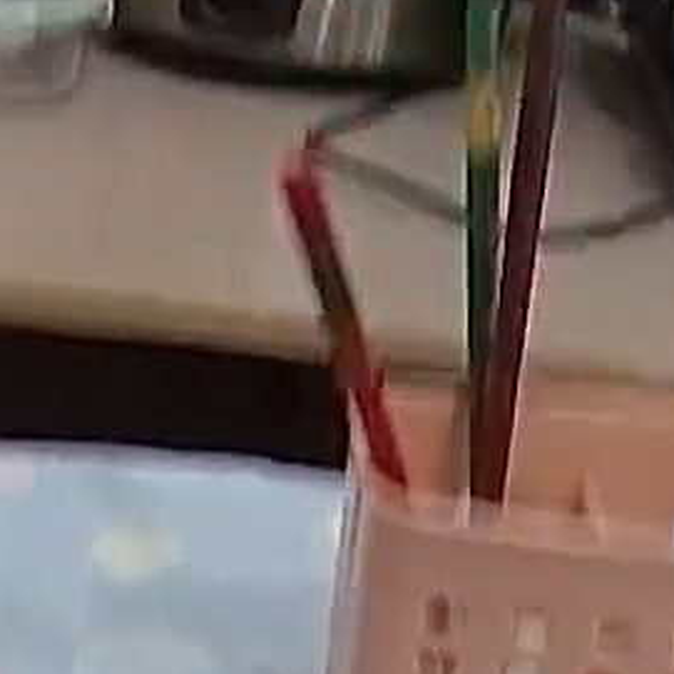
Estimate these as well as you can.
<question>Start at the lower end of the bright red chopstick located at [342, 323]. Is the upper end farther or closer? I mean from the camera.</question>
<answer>closer</answer>
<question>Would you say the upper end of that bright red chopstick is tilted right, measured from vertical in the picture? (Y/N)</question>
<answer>N</answer>
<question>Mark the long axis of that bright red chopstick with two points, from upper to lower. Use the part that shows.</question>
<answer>[291, 154] and [393, 492]</answer>
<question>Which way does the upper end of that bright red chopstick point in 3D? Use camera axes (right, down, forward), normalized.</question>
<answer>x=-0.24, y=-0.77, z=-0.60</answer>
